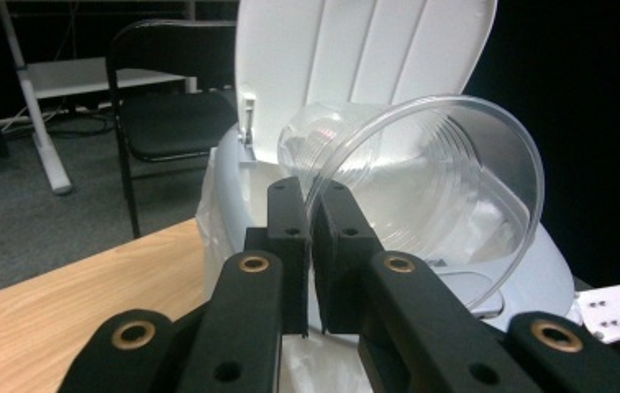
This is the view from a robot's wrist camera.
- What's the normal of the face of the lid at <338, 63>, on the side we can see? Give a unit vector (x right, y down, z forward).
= [0.31, 0.60, -0.74]
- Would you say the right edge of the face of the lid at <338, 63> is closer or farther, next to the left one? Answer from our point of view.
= farther
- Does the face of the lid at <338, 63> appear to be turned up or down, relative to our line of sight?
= down
